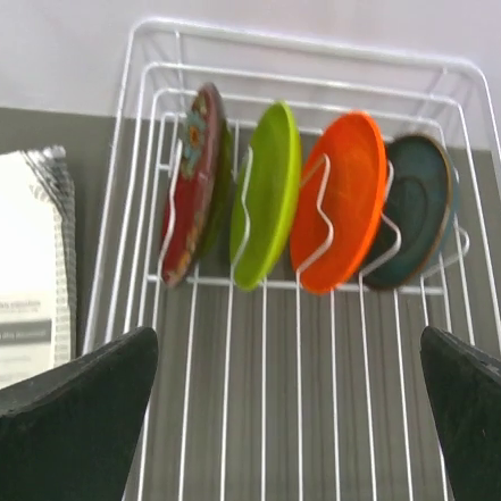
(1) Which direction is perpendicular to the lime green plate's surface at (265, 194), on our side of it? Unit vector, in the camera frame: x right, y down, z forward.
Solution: x=-0.94, y=-0.14, z=-0.31
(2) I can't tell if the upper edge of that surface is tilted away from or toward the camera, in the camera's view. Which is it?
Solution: Away.
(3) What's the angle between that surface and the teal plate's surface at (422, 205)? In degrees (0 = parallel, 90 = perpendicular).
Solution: 16°.
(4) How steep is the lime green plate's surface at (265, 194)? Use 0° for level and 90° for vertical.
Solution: 76°.
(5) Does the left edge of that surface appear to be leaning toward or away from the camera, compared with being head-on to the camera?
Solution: Away.
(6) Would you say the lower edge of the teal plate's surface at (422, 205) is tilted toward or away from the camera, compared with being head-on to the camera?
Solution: Toward.
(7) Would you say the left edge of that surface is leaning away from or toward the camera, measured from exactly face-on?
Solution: Away.
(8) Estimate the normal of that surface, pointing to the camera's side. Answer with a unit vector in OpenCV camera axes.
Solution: x=-0.82, y=-0.28, z=-0.50
